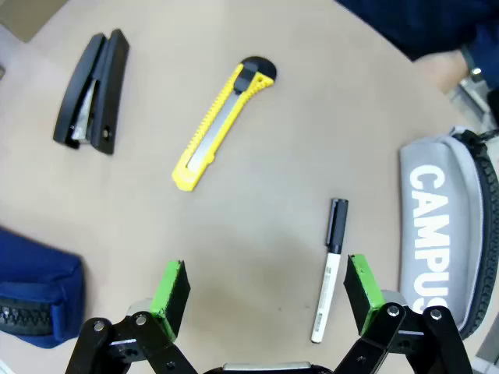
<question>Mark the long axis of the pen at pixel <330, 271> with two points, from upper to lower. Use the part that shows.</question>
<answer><340, 199> and <315, 343></answer>
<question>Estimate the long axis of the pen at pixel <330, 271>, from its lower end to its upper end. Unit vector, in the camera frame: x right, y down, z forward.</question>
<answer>x=0.14, y=-0.99, z=0.08</answer>
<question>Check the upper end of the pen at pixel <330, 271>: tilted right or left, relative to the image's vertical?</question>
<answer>right</answer>
